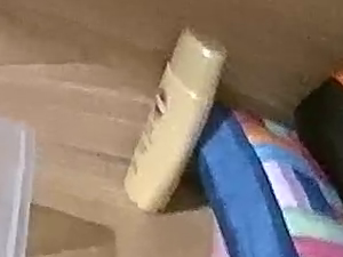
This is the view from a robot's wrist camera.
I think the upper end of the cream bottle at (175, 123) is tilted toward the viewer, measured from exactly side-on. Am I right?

yes

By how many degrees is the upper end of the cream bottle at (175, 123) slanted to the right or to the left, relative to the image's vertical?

to the right by 21 deg

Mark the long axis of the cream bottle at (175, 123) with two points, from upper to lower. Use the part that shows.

(206, 38) and (141, 208)

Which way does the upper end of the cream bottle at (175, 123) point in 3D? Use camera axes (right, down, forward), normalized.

[0.36, -0.84, -0.40]

